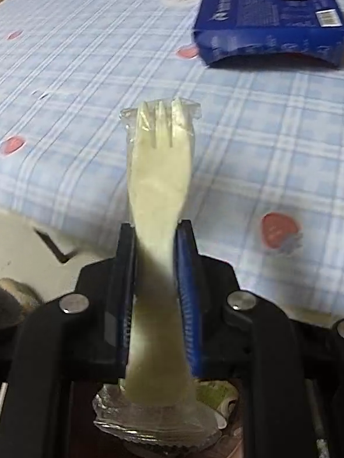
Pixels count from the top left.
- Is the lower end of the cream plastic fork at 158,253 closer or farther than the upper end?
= Closer
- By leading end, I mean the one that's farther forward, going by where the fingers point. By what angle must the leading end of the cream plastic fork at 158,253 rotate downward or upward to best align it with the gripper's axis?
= Turn it down by 45 degrees
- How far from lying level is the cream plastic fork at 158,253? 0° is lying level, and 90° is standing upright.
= 13 degrees
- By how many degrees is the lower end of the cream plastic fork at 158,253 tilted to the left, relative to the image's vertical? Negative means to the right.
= 2
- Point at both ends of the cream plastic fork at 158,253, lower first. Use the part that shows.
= 153,405 and 162,99
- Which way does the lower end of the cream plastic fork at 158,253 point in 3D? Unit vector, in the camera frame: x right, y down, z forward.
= [-0.01, 0.95, -0.30]
